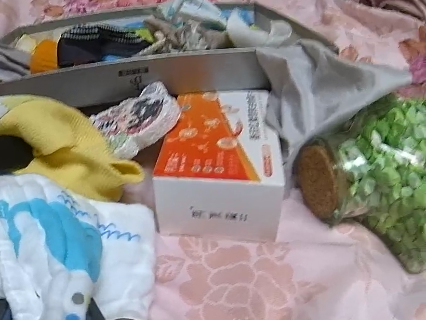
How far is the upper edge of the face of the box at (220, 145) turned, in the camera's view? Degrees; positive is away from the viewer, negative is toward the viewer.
58
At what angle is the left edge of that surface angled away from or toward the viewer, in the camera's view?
1° away
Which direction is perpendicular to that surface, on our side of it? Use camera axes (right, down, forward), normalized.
x=-0.02, y=-0.83, z=-0.56
